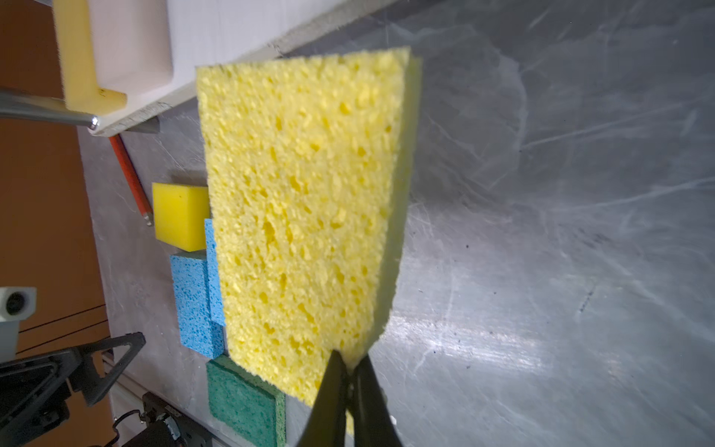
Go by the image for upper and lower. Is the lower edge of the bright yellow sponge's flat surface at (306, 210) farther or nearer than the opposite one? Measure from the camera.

Farther.

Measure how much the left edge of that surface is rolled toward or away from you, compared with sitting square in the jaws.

Away by 31 degrees.

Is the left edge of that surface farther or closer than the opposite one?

Farther.

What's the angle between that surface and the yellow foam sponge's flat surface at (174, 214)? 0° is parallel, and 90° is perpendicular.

11 degrees.

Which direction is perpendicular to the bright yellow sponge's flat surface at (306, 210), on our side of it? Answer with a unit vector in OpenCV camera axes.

[-0.47, 0.31, -0.82]

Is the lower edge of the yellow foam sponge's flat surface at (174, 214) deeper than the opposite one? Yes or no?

Yes.

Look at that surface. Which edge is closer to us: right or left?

Right.

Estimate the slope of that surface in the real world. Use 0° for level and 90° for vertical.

1 degree.

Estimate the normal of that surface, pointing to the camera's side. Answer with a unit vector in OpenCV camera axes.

[-0.47, 0.12, -0.88]

